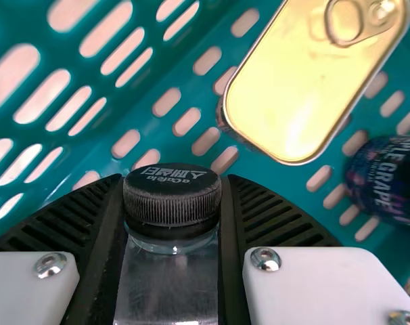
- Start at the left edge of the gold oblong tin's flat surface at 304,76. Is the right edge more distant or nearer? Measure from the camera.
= more distant
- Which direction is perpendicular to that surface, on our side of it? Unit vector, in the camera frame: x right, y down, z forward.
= (0.12, 0.09, -0.99)
